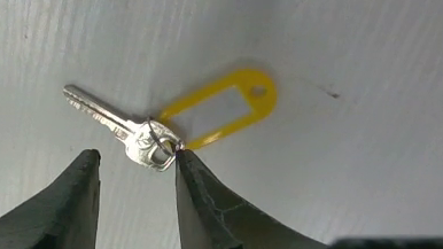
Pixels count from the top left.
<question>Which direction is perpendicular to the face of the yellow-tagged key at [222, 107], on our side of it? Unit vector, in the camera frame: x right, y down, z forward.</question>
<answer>(-0.02, 0.49, -0.87)</answer>
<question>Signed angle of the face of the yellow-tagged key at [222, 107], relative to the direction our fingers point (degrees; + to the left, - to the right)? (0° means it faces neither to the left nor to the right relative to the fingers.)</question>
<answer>11</answer>
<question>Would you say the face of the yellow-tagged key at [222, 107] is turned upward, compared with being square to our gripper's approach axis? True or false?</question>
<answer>true</answer>
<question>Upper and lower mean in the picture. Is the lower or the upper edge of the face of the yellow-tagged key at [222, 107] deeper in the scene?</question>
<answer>lower</answer>
